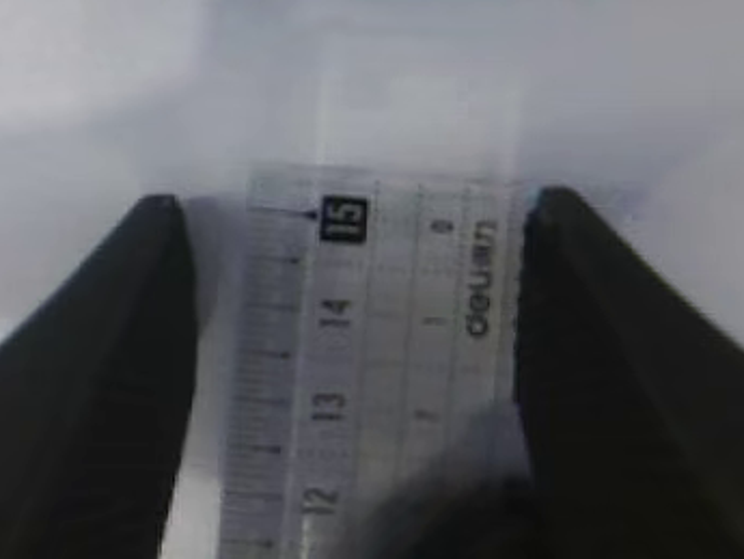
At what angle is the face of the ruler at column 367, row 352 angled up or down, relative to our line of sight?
17 degrees down
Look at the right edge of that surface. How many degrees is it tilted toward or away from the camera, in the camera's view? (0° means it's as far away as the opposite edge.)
3 degrees away
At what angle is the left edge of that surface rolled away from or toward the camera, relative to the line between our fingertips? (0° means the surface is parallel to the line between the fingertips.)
1 degree toward
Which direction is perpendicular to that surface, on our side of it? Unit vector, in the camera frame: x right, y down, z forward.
(0.05, 0.24, -0.97)
